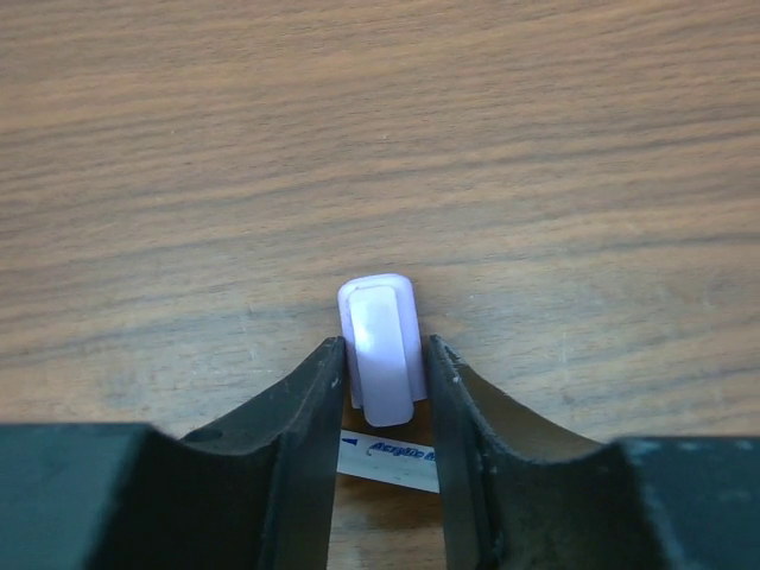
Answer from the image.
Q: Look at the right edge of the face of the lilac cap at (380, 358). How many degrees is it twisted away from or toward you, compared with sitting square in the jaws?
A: Away by 3°.
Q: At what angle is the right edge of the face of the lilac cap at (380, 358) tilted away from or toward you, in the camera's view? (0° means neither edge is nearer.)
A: Away by 1°.
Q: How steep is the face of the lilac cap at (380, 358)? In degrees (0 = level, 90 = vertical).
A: 7°.
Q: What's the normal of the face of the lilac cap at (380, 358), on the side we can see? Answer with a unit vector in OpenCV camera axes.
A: [0.02, -0.01, -1.00]
